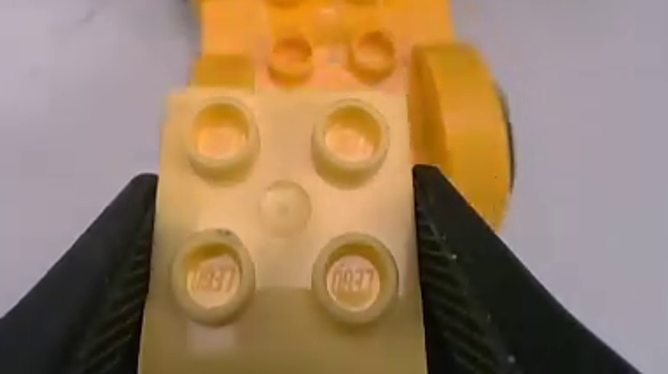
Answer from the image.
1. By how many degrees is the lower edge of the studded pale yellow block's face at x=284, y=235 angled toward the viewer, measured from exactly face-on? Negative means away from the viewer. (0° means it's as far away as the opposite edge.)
8
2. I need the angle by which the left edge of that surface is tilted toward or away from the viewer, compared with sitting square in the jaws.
Away by 1 degree
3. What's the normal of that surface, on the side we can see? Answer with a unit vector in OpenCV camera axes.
(0.04, -0.20, -0.98)
